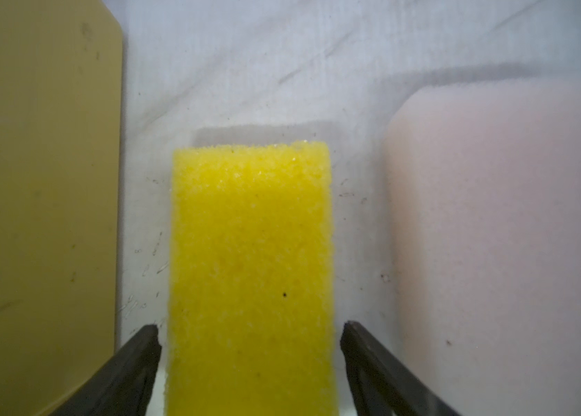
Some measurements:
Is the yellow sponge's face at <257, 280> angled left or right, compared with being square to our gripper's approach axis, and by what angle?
6 deg left
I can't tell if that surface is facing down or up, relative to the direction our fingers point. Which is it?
up
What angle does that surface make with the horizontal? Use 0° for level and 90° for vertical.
3 deg
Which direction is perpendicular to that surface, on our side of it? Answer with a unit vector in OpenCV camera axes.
[0.08, -0.10, -0.99]
